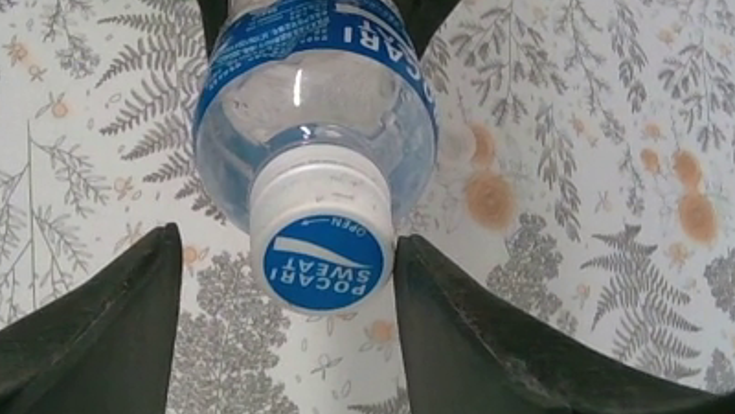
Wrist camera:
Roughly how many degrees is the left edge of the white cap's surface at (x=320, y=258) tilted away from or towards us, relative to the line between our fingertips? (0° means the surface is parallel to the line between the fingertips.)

1 deg towards

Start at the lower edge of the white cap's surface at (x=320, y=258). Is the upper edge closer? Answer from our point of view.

yes

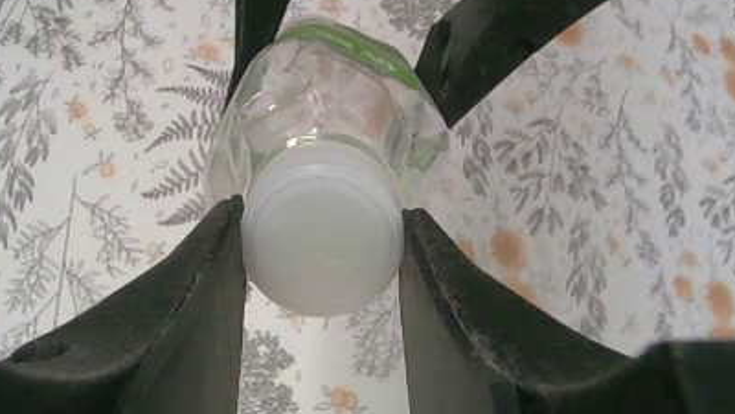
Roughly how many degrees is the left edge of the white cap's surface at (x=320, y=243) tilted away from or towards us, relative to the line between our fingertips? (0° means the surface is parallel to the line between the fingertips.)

2 deg towards

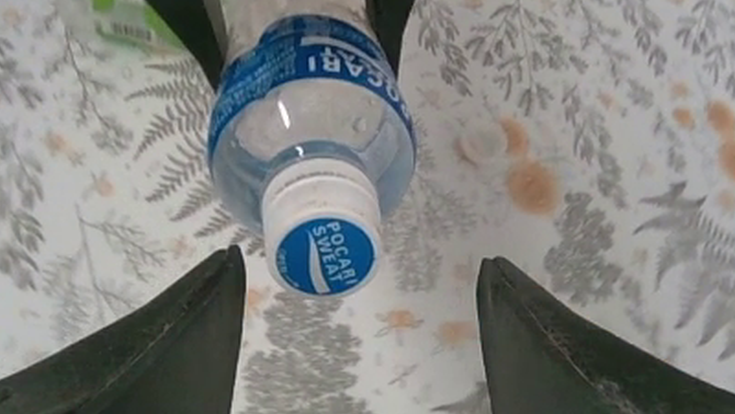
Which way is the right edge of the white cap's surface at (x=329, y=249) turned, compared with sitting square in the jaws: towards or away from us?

away

